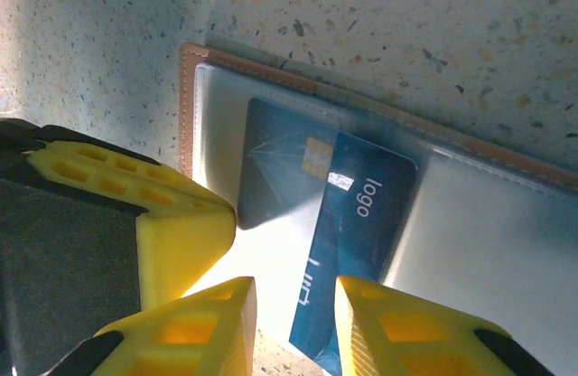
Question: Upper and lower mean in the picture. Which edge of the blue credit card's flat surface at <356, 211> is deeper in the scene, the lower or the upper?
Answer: the lower edge

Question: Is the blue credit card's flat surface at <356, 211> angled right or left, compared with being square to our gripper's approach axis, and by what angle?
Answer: 37 degrees left

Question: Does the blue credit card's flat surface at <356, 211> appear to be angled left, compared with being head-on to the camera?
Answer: yes

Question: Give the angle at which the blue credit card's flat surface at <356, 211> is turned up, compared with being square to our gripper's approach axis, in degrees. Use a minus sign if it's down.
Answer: 10

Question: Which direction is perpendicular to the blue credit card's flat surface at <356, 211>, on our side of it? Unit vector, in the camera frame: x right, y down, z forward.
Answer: x=-0.60, y=0.29, z=-0.75

